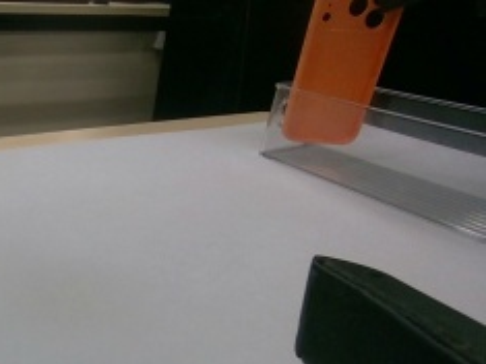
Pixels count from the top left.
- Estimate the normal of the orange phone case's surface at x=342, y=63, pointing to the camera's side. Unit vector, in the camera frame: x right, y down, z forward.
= x=-0.01, y=0.23, z=-0.97
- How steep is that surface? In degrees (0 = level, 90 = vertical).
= 83 degrees
